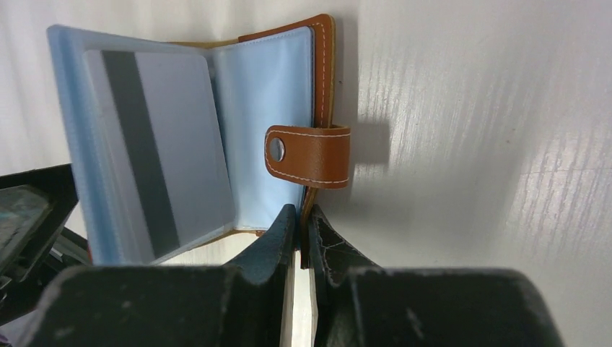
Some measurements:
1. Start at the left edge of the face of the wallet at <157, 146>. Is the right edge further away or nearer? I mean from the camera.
Further away
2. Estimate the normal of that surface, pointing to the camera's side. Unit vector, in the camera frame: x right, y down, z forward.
(0.84, 0.02, -0.55)
